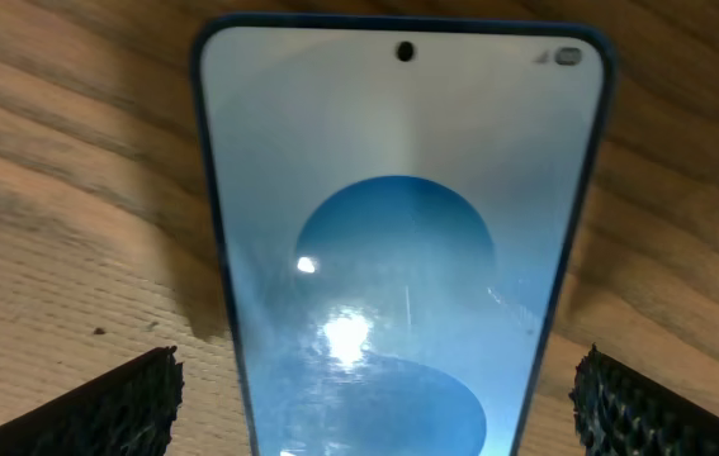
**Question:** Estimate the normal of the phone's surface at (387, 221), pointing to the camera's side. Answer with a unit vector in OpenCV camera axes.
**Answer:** [-0.01, 0.39, -0.92]

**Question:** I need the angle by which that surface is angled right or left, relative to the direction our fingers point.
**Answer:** right by 2 degrees

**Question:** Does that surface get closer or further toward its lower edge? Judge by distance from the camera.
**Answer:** further

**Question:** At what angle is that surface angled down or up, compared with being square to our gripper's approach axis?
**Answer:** up by 3 degrees

